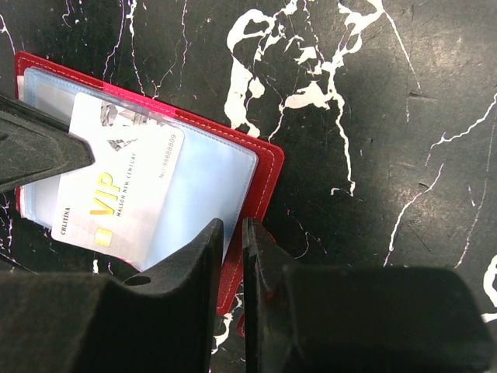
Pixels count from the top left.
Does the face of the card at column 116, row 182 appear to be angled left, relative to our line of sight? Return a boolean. true
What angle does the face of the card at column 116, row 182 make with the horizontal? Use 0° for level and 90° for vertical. 7 deg
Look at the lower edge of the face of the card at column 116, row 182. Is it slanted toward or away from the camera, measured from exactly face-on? away
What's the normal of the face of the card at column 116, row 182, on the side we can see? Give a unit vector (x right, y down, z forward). (-0.20, 0.32, -0.92)
